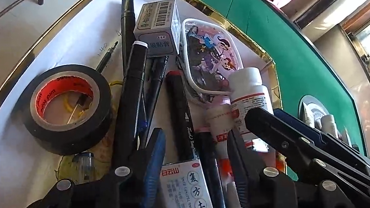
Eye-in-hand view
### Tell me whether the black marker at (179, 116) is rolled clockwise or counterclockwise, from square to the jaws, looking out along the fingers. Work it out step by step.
Ends: upper (173, 70); lower (186, 161)
Axis, lower to upper (right, down, forward): x=-0.15, y=-0.92, z=0.37
Fingers: x=0.04, y=-0.34, z=0.94
Result: counterclockwise

